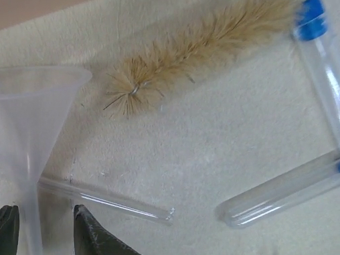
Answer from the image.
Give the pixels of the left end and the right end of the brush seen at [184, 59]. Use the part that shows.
[100, 100] and [300, 2]

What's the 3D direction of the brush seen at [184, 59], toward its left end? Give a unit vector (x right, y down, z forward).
(-0.86, 0.42, -0.29)

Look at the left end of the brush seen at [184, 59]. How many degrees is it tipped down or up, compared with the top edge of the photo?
26 degrees down

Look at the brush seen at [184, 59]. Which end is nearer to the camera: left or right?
left

